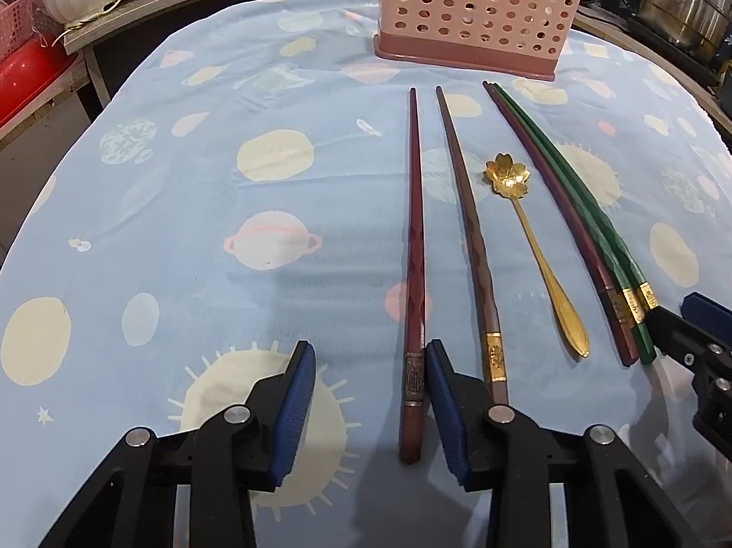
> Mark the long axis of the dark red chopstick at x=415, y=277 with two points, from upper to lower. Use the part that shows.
x=411, y=88 and x=409, y=465
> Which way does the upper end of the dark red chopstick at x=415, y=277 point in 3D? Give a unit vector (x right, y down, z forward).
x=0.08, y=-0.84, z=0.54
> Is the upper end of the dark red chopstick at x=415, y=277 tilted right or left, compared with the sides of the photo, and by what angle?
0 degrees
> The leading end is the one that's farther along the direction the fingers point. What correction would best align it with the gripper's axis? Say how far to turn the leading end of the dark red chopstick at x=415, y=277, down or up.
Turn it 40 degrees down
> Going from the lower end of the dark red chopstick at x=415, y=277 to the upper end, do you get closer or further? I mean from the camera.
Further
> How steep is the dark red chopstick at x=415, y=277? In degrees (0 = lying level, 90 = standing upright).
1 degree
